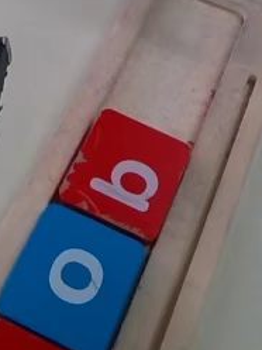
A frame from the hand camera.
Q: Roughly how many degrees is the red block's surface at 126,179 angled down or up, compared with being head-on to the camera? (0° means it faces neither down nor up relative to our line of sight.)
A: 16° up.
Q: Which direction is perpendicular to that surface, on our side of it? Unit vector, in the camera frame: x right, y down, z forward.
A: [0.07, -0.29, -0.96]
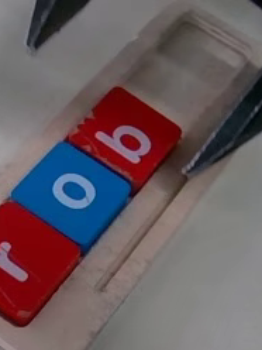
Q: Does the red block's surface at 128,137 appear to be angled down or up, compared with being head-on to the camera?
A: Up.
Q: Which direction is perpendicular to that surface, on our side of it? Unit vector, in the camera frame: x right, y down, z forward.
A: [0.23, -0.59, -0.78]
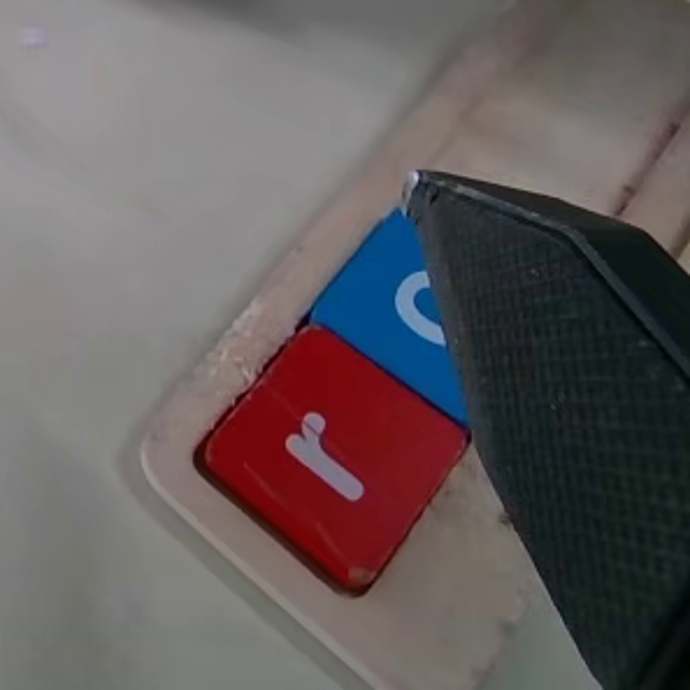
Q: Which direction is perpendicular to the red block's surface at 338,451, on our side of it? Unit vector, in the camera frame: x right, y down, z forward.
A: [0.22, -0.37, -0.90]
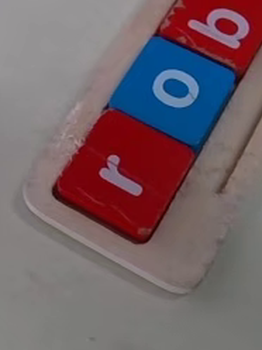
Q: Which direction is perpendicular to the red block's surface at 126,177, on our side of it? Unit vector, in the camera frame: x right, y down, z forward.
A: [0.07, -0.38, -0.92]
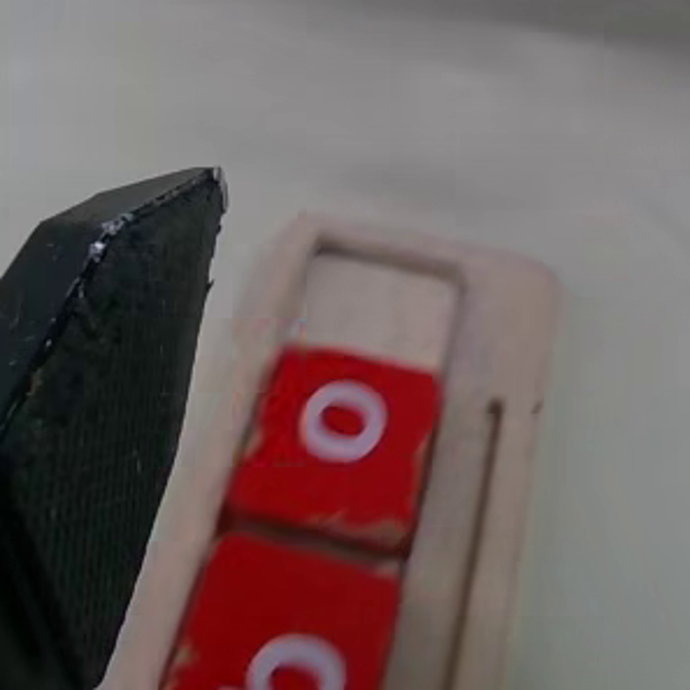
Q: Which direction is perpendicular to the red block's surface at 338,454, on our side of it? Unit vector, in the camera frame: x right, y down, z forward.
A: [-0.02, -0.44, -0.90]
